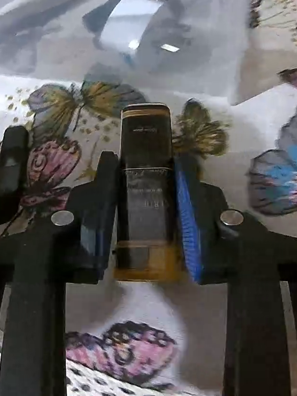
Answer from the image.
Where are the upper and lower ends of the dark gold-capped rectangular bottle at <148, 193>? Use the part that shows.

<144, 103> and <151, 281>

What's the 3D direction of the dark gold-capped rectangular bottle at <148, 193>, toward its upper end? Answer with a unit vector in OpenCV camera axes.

(-0.04, -0.94, 0.34)

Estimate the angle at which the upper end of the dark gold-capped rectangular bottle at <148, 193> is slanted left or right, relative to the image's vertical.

left by 2°

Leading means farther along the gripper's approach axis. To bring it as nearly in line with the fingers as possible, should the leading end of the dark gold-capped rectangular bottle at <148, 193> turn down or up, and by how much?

turn it down by 35°

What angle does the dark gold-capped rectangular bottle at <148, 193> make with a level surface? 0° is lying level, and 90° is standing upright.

2°

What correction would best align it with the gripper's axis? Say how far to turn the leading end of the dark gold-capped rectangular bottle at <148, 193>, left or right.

turn it right by 2°

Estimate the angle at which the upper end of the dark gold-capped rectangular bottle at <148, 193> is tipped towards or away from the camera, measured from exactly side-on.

away by 23°

